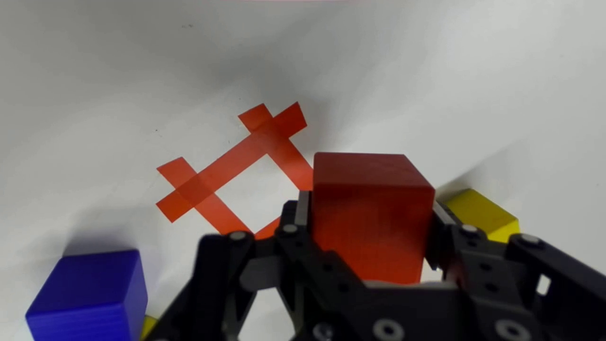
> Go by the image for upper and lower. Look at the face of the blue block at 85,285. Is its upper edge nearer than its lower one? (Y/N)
N
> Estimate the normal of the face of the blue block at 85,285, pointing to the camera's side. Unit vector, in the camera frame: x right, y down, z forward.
[0.08, -0.90, -0.43]
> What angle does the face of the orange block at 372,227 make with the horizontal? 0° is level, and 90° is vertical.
17°
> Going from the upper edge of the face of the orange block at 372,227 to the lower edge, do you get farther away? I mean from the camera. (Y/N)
Y
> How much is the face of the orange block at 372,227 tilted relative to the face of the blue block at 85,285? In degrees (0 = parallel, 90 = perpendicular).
81°
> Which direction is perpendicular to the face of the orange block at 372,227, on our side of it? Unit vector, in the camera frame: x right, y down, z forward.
[-0.01, 0.29, -0.96]
